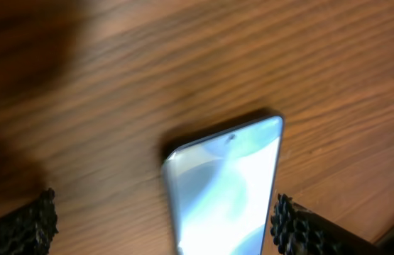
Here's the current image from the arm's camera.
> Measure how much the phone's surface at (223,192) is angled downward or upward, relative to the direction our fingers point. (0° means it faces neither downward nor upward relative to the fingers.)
1 degree down.
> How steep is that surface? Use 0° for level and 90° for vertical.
2 degrees.
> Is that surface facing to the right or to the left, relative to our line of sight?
Right.
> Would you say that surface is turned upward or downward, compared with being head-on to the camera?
Down.
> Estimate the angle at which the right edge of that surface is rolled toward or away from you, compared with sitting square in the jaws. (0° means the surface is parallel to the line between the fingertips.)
22 degrees away.
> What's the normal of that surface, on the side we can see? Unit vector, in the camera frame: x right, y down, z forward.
[0.47, 0.43, -0.77]
